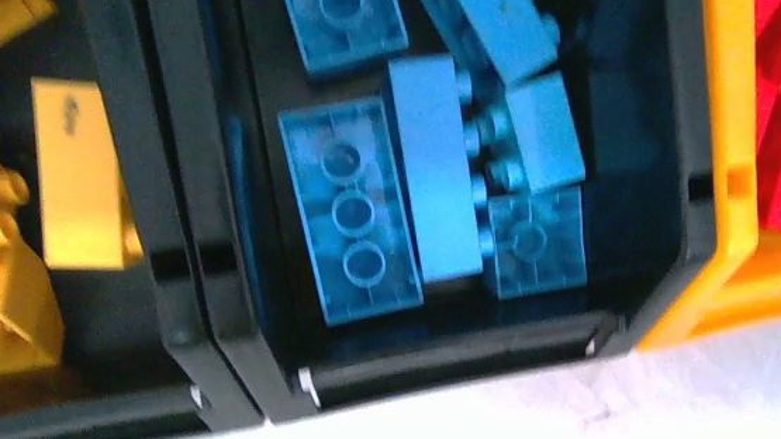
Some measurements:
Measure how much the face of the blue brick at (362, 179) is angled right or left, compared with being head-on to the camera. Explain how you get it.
Normal (right, down, forward): (0.08, 0.05, -1.00)
Result: 2 deg right

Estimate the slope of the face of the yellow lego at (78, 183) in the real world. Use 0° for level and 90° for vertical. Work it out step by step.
Normal (right, down, forward): (0.11, 0.03, -0.99)
Up: (0.10, 0.05, -0.99)
Result: 1 deg

